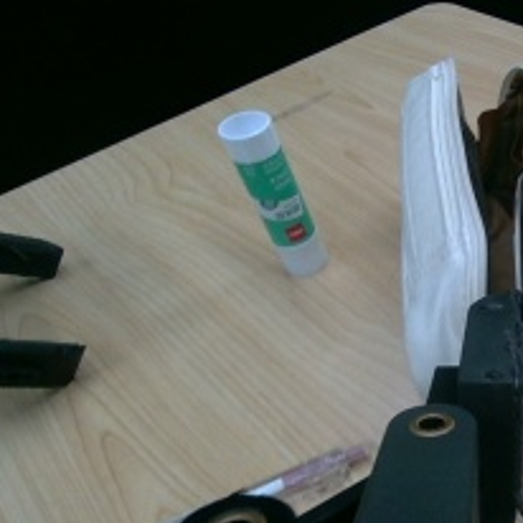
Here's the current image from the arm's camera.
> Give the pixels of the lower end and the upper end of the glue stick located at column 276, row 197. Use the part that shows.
column 312, row 273 and column 238, row 113
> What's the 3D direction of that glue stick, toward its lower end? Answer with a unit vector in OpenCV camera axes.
(0.35, 0.72, 0.60)
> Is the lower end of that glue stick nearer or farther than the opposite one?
Farther
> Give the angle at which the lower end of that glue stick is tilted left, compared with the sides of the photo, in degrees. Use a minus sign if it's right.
-25
